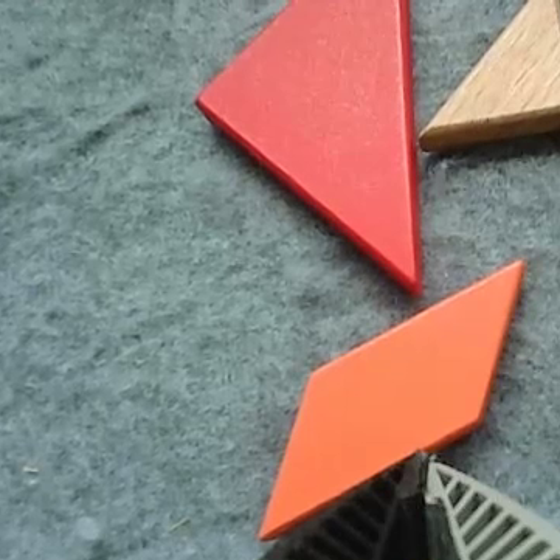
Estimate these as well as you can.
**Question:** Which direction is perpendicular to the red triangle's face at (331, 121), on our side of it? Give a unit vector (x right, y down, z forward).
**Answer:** [-0.33, -0.34, -0.88]

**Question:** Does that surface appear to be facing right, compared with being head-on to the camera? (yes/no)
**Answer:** no

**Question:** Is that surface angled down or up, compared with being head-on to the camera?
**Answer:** up

